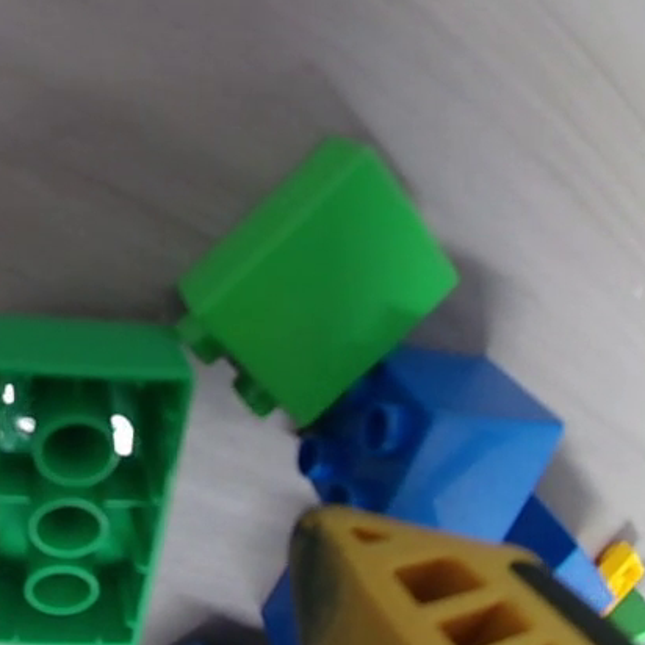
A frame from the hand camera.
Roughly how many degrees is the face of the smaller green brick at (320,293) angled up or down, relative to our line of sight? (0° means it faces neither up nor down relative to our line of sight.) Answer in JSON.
{"direction": "down", "degrees": 22}

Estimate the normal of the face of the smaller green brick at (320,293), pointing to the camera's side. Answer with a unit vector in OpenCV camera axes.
x=0.37, y=0.38, z=-0.85

